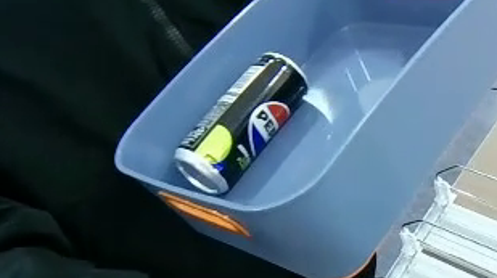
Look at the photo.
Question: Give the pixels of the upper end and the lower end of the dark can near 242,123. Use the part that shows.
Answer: 295,64 and 192,184

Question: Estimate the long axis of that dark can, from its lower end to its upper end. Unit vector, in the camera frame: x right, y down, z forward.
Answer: [0.59, -0.74, 0.33]

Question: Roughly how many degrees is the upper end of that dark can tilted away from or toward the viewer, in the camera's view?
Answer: away from the viewer by 20°

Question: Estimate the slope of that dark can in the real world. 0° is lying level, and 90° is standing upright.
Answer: 2°

